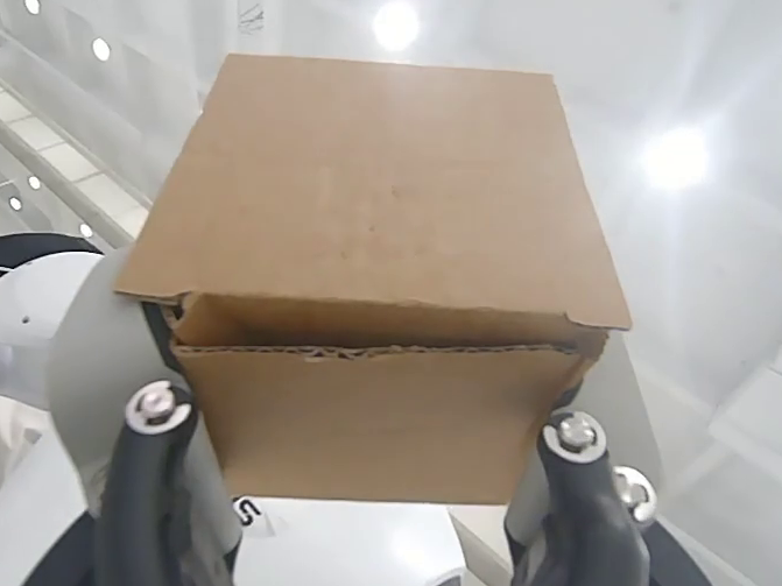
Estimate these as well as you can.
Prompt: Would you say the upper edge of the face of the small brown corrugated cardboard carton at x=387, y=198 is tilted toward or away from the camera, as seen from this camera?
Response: Away.

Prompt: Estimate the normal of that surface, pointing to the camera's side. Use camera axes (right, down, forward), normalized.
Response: [0.05, -0.63, -0.78]

